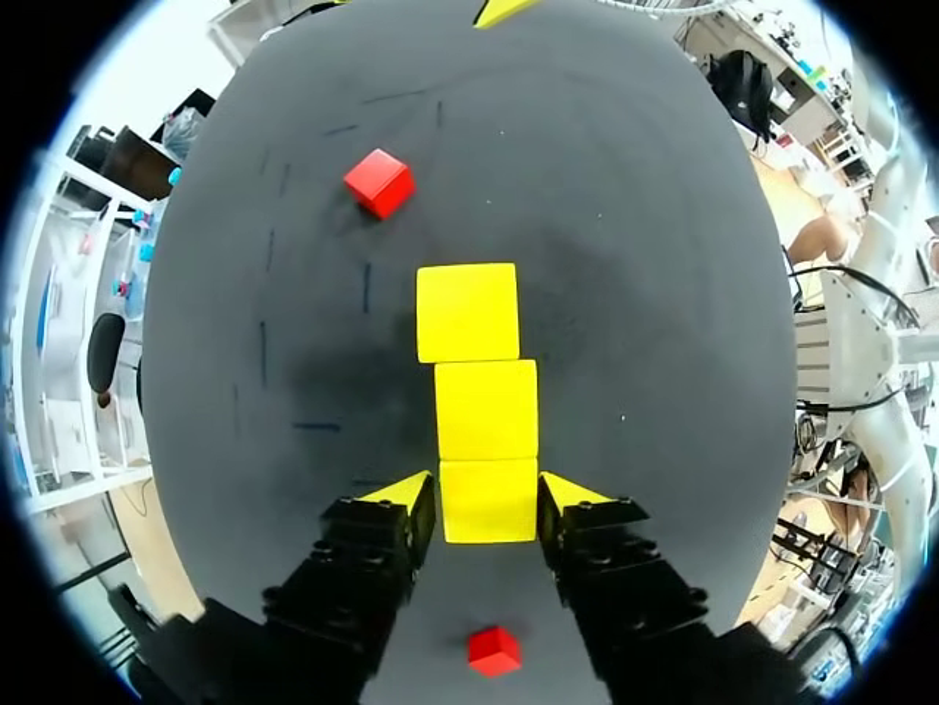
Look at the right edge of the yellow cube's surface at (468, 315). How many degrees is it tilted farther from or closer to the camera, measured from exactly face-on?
3 deg closer

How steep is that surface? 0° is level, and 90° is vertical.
4 deg

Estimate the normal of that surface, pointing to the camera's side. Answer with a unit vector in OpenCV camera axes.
x=-0.05, y=0.01, z=-1.00

